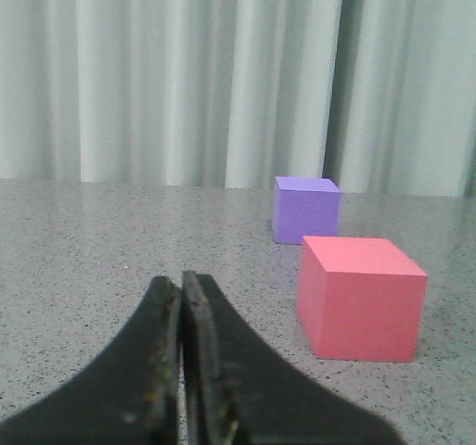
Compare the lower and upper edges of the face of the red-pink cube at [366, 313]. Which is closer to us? Upper
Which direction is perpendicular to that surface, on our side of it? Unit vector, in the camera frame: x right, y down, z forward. (0.06, 0.32, -0.95)
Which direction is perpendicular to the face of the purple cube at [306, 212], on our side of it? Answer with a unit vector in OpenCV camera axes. (0.01, 0.33, -0.94)
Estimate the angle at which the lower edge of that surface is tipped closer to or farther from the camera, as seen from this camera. Farther by 18°
